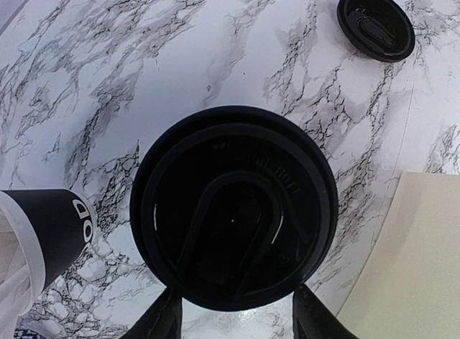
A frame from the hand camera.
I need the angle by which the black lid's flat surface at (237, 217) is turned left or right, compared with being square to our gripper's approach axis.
2° right
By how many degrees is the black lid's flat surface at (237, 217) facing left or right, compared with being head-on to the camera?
2° right
